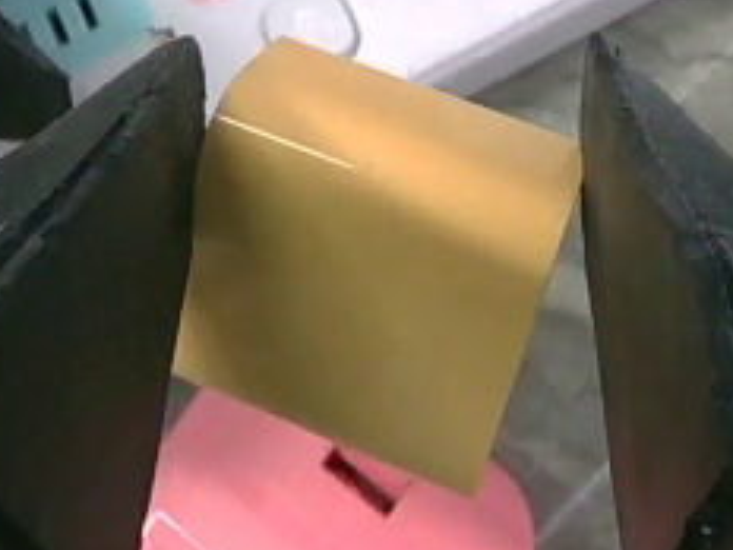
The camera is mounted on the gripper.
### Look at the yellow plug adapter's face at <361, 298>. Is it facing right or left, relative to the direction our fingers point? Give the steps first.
Normal (right, down, forward): [-0.30, 0.52, -0.80]
Fingers: [0.04, -0.91, 0.41]
Result: Left.

